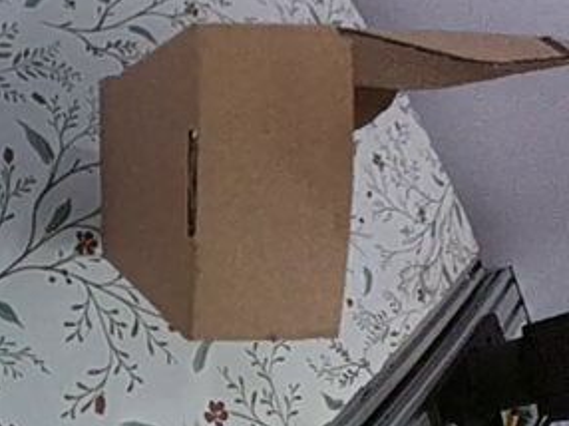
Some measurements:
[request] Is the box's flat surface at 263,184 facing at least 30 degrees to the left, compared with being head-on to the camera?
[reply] No.
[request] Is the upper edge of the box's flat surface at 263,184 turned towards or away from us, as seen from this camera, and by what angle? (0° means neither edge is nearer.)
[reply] 5 degrees towards us.
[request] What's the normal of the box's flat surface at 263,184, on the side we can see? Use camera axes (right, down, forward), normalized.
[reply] [0.35, 0.13, -0.93]
